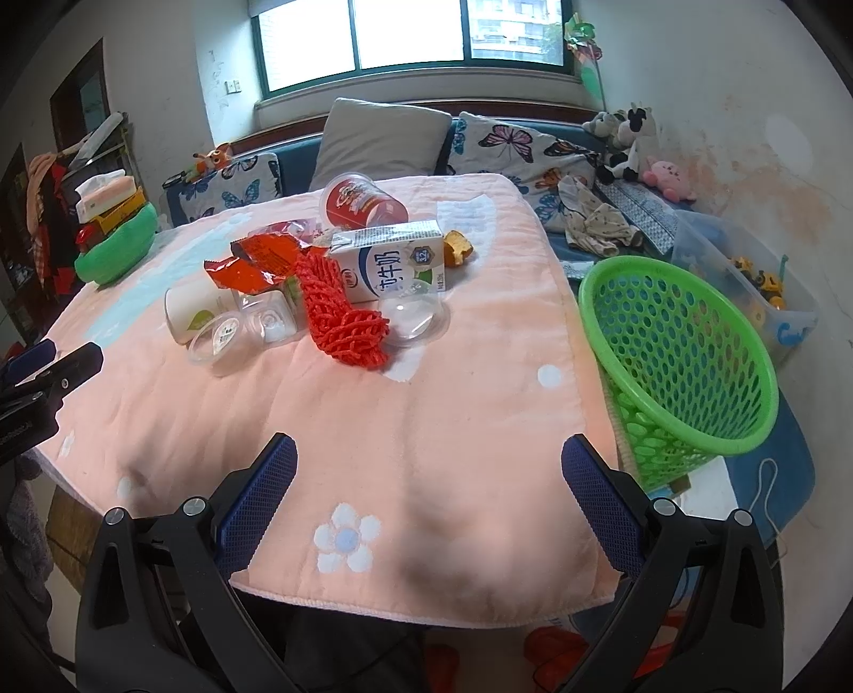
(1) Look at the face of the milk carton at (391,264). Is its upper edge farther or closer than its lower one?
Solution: closer
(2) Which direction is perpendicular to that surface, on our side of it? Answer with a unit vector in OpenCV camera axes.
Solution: (0.12, 0.71, -0.69)
